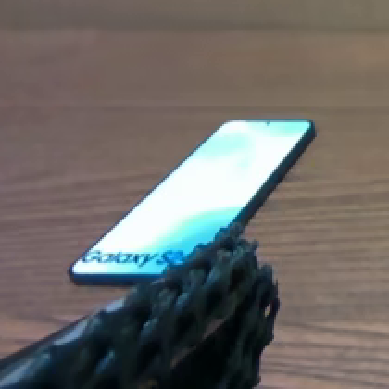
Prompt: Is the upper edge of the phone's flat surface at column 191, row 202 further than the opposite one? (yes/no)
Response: Yes

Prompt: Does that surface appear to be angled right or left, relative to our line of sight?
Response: Left

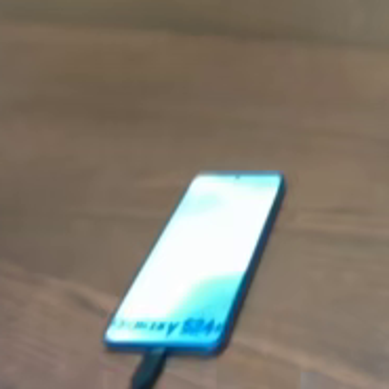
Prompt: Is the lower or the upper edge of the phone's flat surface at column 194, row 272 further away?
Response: Upper

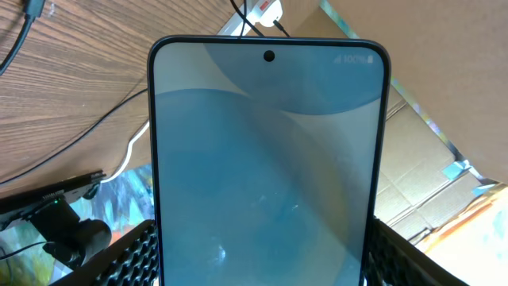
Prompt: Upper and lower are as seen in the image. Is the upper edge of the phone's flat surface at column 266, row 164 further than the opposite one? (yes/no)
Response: No

